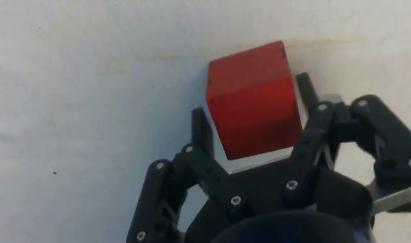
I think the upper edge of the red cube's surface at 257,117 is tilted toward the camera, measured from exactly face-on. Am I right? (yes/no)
Yes
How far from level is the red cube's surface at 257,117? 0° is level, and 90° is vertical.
2 degrees
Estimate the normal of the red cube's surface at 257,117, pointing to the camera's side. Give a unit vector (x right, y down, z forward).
(-0.09, 0.55, -0.83)
